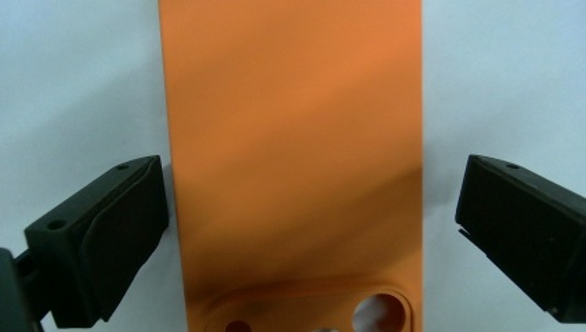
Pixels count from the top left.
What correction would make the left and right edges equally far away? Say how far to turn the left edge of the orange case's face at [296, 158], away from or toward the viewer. turn it away from the viewer by 5 degrees
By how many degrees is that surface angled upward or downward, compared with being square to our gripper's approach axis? upward by 11 degrees
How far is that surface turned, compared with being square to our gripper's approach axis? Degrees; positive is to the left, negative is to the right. -4
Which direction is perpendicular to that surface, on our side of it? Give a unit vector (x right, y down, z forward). [0.07, 0.11, -0.99]
